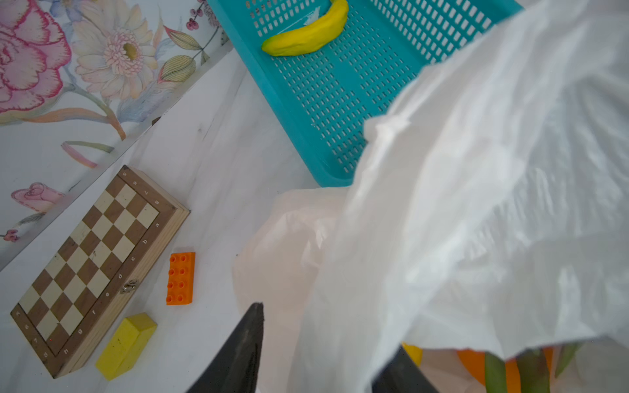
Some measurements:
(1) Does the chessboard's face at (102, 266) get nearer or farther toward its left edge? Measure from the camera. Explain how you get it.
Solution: Normal (right, down, forward): (-0.12, -0.23, -0.96)
Result: Farther.
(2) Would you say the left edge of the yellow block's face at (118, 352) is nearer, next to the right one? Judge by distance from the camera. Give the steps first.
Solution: Normal (right, down, forward): (-0.08, -0.21, -0.98)
Result: No.
